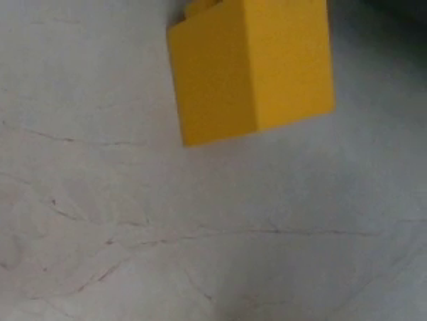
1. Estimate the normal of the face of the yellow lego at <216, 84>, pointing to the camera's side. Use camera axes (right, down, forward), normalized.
(-0.70, 0.17, -0.70)
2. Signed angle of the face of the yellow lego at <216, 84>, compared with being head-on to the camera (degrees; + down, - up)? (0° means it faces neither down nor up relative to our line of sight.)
8
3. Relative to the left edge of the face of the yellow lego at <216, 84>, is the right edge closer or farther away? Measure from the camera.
Closer.
